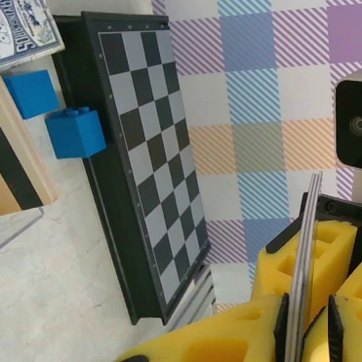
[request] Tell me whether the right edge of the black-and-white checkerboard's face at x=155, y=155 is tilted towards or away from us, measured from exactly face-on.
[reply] Away
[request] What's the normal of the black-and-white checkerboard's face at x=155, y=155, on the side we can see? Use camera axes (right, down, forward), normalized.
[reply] [0.91, -0.04, -0.41]
